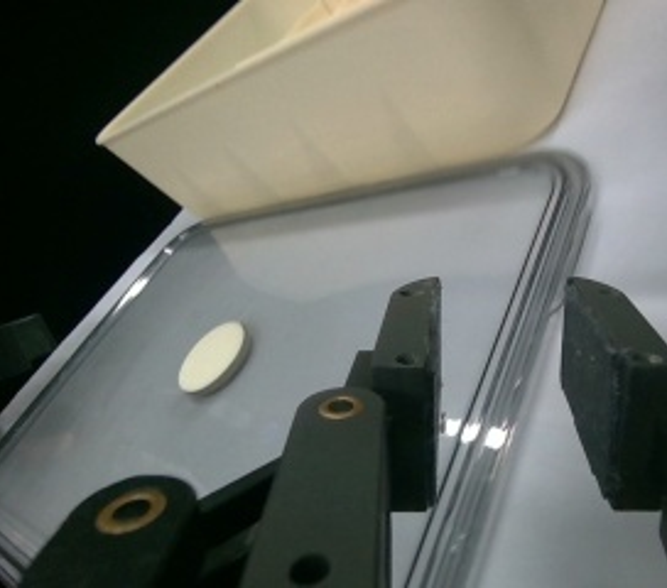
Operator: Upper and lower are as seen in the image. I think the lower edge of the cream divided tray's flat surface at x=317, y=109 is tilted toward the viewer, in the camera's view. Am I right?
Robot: no
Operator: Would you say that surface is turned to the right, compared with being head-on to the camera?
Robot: no
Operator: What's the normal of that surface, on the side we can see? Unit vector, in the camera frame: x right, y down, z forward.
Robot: (-0.42, 0.82, -0.38)
